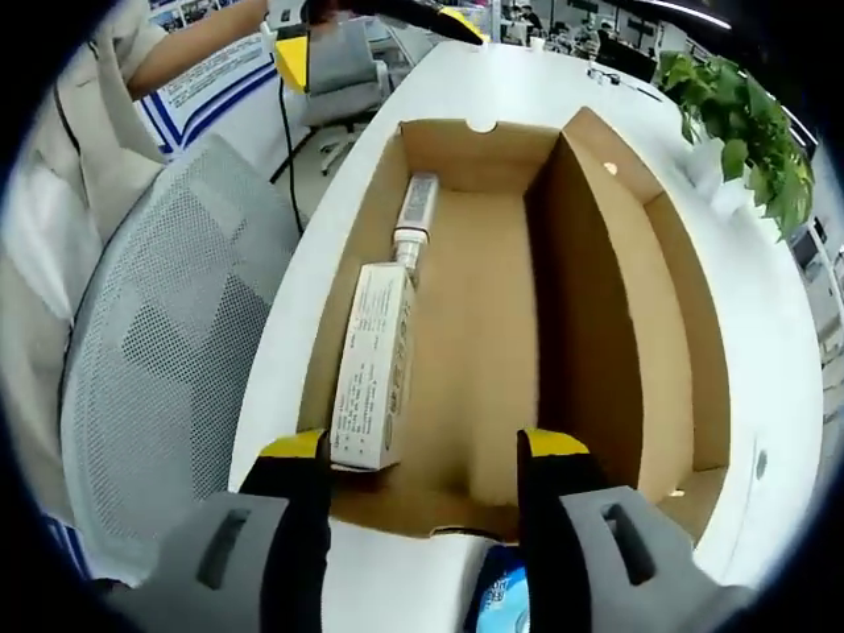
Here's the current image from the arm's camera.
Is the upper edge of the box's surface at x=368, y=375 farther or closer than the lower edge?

Farther

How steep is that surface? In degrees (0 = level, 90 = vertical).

3 degrees

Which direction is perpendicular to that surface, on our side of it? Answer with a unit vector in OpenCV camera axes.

[-0.05, -0.42, -0.91]

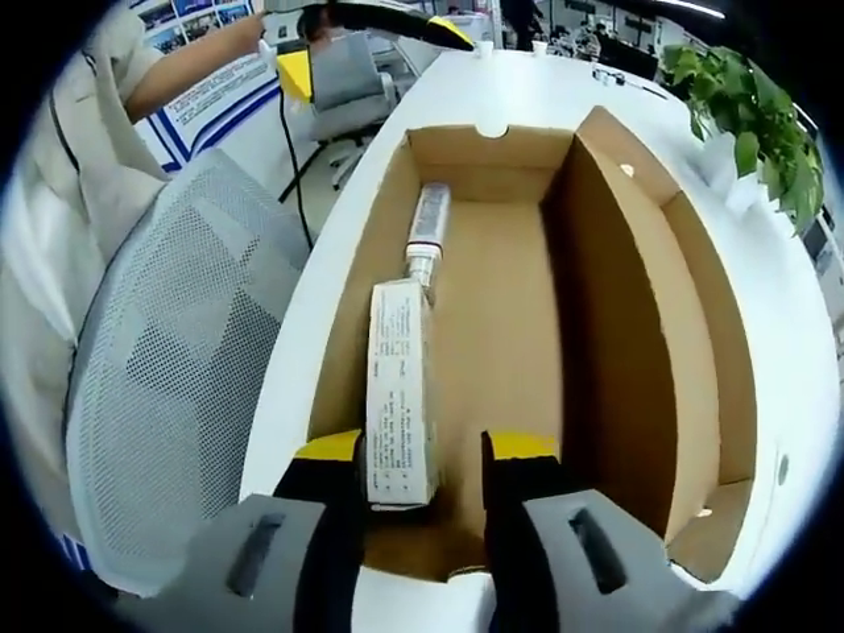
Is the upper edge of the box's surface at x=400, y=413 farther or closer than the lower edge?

Farther

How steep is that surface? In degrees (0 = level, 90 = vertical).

8 degrees

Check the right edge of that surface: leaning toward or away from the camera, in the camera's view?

Toward

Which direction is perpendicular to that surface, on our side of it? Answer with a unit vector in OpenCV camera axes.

[-0.11, -0.57, -0.81]

